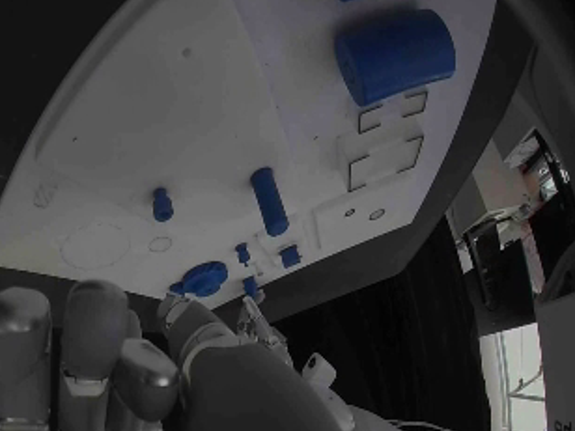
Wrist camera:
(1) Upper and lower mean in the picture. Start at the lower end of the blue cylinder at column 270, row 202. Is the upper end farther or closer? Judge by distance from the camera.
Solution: Farther.
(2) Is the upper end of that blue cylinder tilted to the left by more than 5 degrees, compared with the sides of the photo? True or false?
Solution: True.
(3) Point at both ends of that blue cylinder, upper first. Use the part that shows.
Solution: column 259, row 170 and column 279, row 235
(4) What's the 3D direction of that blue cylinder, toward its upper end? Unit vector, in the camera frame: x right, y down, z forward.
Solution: x=-0.32, y=-0.87, z=0.38
